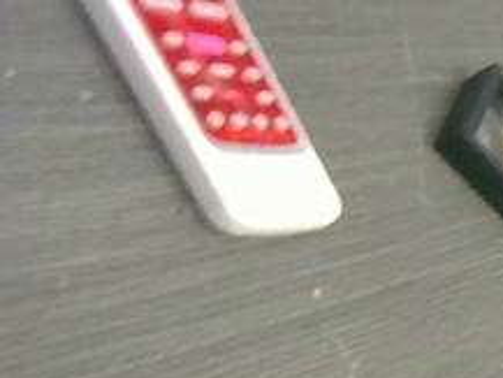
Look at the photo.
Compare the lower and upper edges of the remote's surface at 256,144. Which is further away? upper
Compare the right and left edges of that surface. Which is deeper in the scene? right
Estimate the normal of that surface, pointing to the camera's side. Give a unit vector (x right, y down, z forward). (0.57, -0.39, -0.72)
